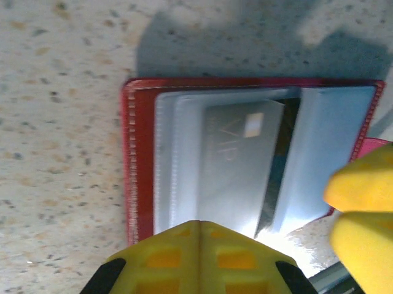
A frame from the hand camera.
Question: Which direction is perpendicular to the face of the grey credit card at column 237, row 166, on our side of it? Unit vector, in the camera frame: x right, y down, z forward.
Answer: x=0.48, y=0.36, z=-0.80

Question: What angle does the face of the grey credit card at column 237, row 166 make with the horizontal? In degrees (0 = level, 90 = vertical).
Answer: 3°

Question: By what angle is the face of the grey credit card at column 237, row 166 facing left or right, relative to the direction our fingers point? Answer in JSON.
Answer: {"direction": "right", "degrees": 30}

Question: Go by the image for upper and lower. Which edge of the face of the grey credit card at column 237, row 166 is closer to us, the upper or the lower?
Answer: Upper

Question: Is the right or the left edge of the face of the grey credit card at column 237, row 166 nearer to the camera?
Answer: Left

